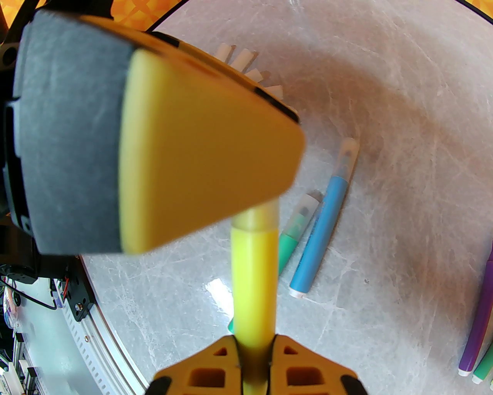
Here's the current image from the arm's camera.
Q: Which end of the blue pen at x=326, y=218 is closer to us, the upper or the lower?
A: The lower end
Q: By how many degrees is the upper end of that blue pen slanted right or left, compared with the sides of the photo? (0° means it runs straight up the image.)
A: Right by 20 degrees
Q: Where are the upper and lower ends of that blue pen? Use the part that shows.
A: x=352, y=138 and x=295, y=297
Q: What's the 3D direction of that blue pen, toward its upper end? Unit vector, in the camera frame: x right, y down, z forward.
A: [0.40, -0.89, 0.21]
